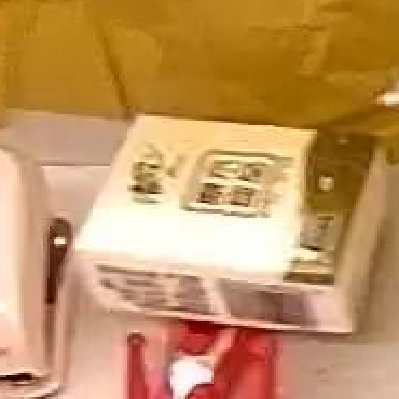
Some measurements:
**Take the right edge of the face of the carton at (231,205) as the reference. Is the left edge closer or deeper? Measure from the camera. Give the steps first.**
Normal (right, down, forward): x=-0.23, y=-0.71, z=-0.67
Result: Deeper

